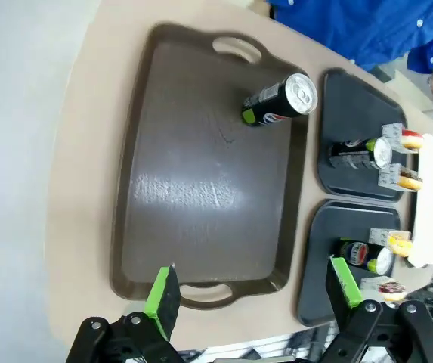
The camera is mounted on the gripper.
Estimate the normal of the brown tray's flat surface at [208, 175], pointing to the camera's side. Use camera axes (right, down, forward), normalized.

x=0.39, y=0.02, z=-0.92

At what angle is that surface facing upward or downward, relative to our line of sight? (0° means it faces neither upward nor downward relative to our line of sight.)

0 deg

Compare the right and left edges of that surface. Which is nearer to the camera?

Left

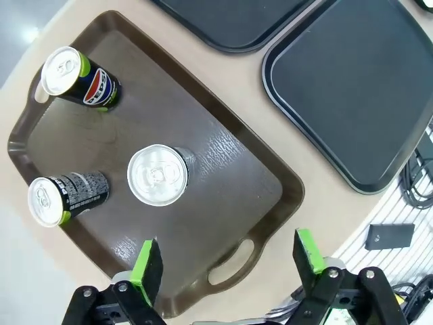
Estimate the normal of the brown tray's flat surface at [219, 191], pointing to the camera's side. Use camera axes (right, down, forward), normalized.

x=-0.01, y=0.06, z=-1.00

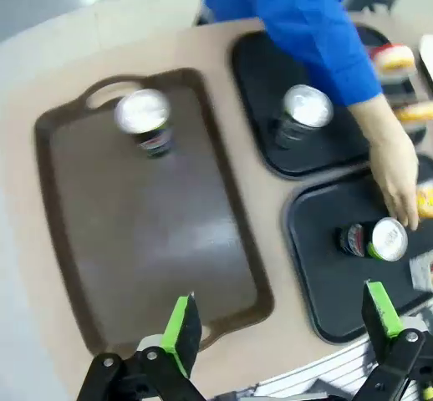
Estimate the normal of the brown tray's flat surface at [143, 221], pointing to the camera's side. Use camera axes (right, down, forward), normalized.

x=0.06, y=-0.11, z=-0.99

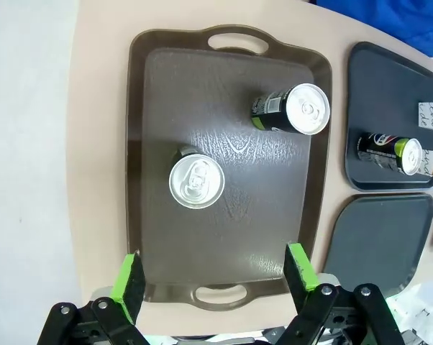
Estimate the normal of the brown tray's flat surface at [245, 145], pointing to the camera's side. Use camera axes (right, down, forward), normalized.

x=0.18, y=0.18, z=-0.97

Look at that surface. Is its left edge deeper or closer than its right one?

Closer

